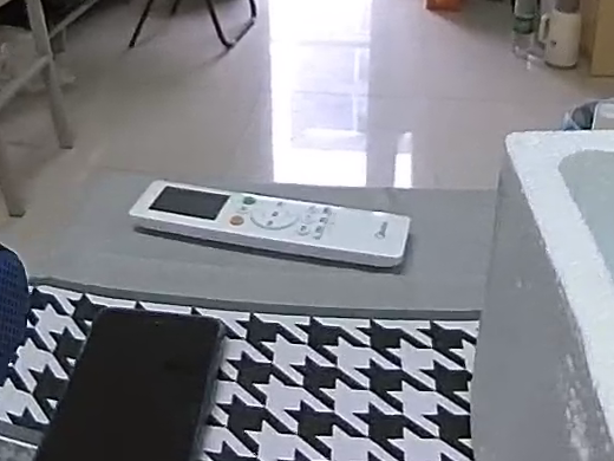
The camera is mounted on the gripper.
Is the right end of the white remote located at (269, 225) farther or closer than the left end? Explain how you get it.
Ends: right (407, 245); left (132, 201)
Axis, left to right (right, down, forward): x=0.97, y=0.14, z=-0.21
Result: Closer.

